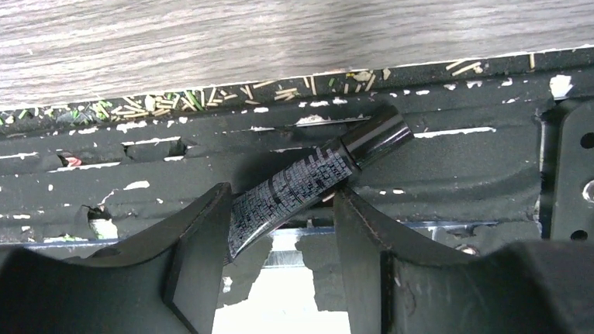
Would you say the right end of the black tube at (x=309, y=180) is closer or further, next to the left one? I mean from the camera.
closer
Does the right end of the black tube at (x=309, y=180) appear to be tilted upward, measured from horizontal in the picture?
yes
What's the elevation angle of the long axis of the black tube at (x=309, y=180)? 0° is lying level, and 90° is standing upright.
5 degrees
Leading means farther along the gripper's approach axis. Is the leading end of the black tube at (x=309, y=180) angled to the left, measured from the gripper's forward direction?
no
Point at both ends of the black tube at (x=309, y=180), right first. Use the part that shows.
(x=402, y=118) and (x=216, y=242)
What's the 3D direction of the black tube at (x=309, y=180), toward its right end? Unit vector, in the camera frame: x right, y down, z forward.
[0.81, -0.55, -0.18]
